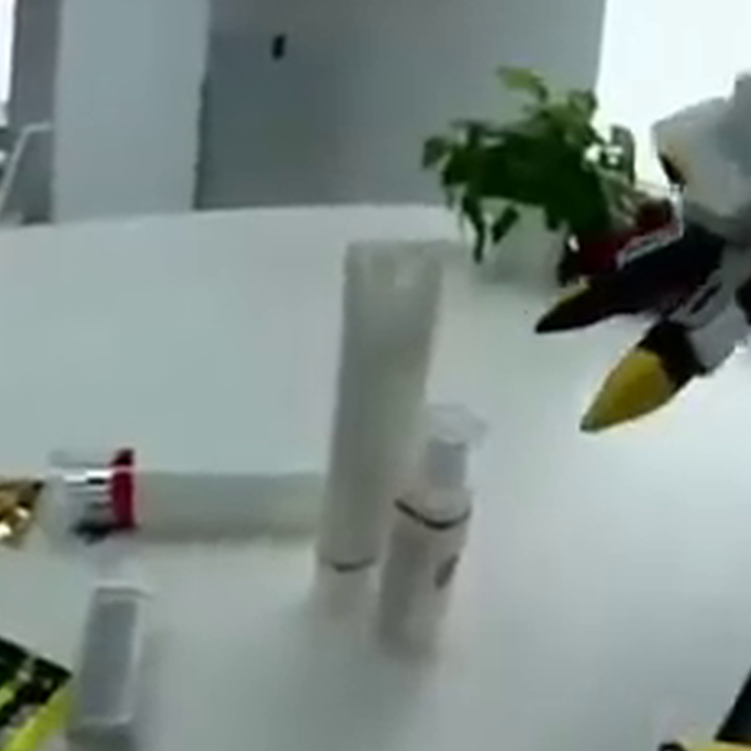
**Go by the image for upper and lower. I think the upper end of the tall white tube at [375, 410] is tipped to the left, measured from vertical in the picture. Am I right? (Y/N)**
N

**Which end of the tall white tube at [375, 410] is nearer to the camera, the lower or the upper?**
Upper

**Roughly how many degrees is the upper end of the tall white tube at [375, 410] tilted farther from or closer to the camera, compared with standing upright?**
Farther by 3 degrees

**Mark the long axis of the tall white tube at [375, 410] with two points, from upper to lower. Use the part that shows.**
[404, 241] and [342, 579]

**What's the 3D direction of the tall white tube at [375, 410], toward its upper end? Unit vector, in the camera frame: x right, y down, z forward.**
(0.17, -0.93, -0.33)

